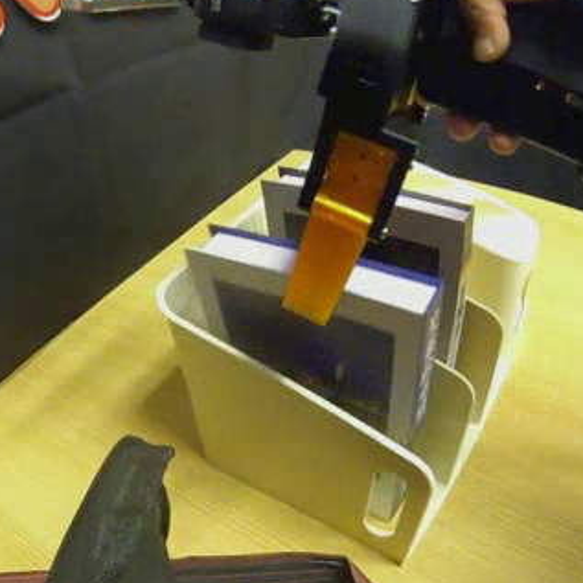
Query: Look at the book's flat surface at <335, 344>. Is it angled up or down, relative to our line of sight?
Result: Down.
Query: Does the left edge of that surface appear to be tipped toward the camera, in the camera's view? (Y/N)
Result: N
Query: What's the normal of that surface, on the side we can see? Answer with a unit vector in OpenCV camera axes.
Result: (-0.48, 0.56, -0.67)
